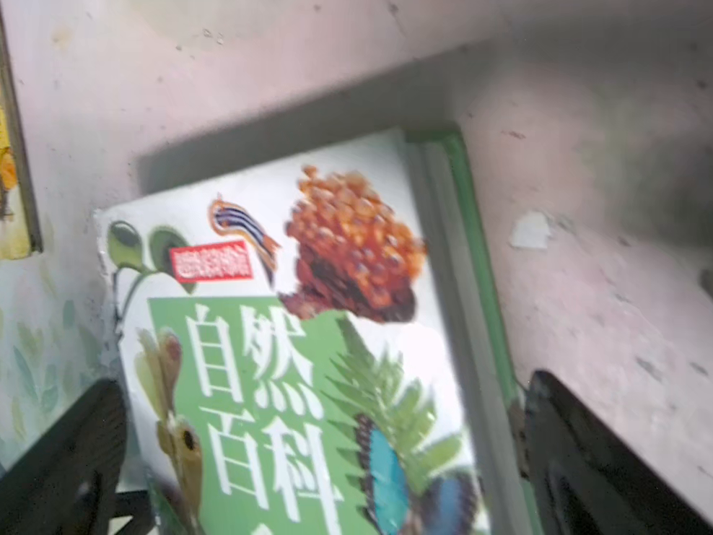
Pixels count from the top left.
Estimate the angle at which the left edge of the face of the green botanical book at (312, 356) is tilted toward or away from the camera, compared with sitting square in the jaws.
39 deg away from the camera
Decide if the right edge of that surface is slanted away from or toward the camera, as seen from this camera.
Toward the camera
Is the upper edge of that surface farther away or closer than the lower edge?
Closer
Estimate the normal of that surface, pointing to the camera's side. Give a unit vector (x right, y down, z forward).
[-0.55, 0.33, -0.77]
